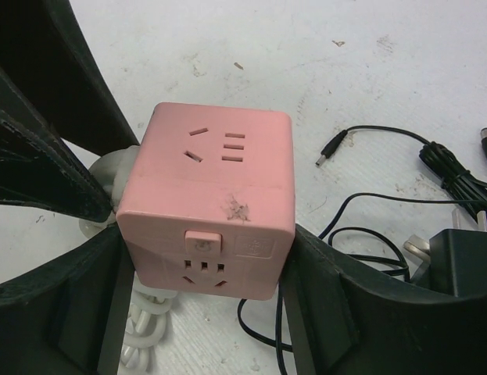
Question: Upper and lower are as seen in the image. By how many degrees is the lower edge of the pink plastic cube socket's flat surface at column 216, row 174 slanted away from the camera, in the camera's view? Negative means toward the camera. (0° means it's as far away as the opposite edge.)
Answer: -42

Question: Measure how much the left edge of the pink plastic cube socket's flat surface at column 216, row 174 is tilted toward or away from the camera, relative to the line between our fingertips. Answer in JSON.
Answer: {"direction": "none", "degrees": 0}

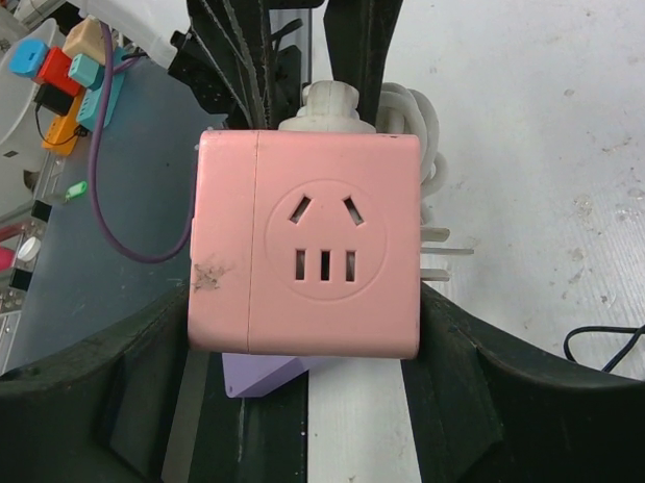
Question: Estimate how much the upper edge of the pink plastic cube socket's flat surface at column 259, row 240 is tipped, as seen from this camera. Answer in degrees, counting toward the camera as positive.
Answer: -7

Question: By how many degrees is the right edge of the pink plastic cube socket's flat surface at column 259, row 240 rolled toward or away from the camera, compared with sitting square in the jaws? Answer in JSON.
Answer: {"direction": "toward", "degrees": 1}

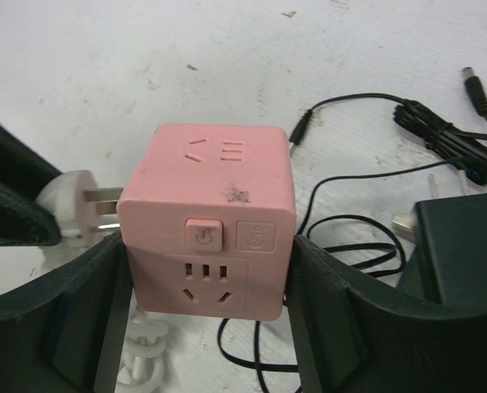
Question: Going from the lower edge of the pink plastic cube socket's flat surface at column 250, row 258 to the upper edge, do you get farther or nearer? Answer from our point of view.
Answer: nearer

